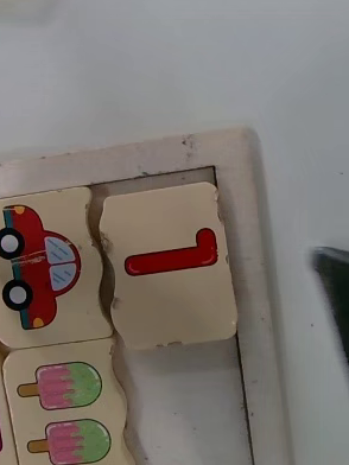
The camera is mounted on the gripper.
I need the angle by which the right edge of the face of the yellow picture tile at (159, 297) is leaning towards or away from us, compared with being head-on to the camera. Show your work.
Normal (right, down, forward): (0.05, 0.08, -1.00)
Result: away by 1°
